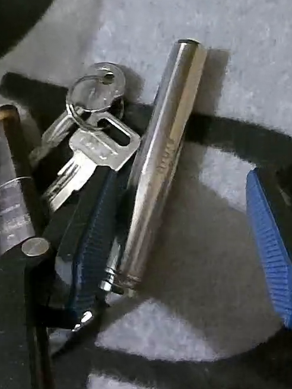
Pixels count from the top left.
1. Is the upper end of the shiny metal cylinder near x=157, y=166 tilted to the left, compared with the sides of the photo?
No.
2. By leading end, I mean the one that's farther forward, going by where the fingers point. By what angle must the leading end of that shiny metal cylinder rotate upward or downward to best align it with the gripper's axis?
Turn it 48 degrees down.
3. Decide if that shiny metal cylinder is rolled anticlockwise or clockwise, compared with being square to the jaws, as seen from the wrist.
Clockwise.
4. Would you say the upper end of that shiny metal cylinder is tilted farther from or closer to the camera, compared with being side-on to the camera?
Farther.
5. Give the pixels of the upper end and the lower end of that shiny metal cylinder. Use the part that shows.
x=187, y=38 and x=127, y=294
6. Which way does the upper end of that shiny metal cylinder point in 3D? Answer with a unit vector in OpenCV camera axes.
[0.23, -0.96, 0.16]
